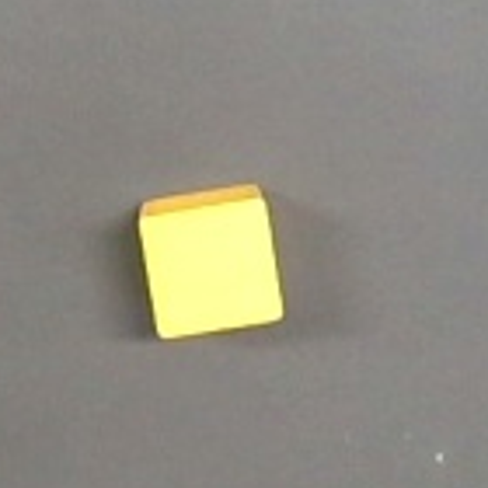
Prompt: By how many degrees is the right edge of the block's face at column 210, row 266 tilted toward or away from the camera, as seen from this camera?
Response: away from the camera by 5 deg

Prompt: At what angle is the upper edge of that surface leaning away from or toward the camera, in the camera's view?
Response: toward the camera by 8 deg

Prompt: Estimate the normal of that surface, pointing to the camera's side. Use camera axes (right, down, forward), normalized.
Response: [0.11, 0.12, -0.99]

